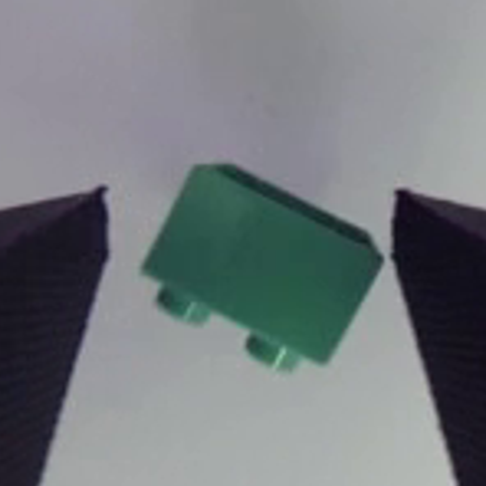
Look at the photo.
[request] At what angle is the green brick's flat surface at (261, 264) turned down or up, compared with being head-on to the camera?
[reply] down by 14°
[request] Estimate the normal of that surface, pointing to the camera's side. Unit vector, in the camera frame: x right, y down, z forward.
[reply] x=-0.07, y=0.21, z=-0.98
